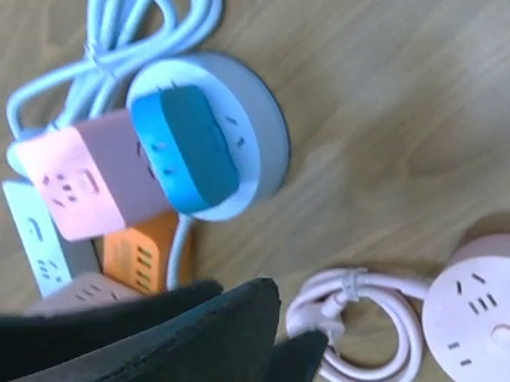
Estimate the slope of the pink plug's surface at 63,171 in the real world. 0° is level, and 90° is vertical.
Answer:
1°
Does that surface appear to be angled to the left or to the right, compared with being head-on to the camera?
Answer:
To the left
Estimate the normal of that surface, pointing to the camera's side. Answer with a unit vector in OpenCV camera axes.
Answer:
(-0.62, 0.36, -0.69)
